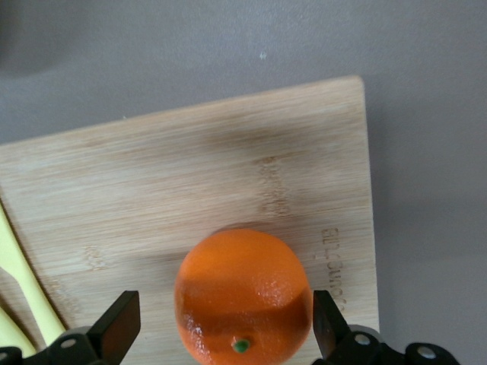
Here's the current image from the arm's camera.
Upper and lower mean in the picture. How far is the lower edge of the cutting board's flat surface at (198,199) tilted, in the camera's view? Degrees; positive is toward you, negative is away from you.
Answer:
-21
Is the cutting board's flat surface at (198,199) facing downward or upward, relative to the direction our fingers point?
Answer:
down
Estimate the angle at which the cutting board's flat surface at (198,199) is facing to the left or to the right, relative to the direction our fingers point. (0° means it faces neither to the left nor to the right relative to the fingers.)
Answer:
left by 3 degrees
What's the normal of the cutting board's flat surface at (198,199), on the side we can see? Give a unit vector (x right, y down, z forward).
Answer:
(-0.06, 0.30, -0.95)
